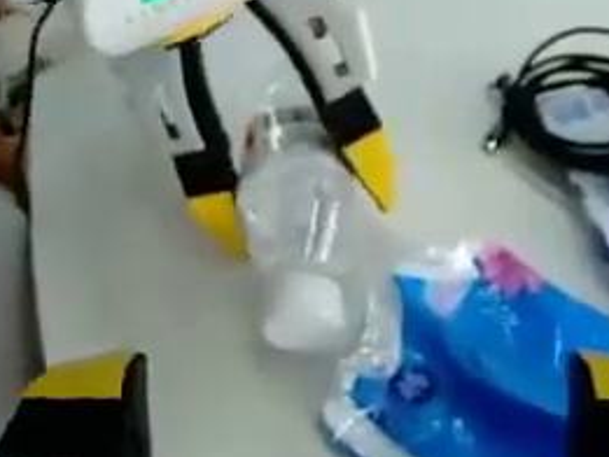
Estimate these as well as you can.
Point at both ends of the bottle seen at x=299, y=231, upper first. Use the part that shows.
x=281, y=109 and x=320, y=352
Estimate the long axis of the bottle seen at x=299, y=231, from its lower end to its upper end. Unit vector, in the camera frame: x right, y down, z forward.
[-0.15, -0.91, 0.39]
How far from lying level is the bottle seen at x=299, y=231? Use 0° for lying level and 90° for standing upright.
20°
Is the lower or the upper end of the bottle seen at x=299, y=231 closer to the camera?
The lower end
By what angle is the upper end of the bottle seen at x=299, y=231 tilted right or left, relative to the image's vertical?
Left by 9°
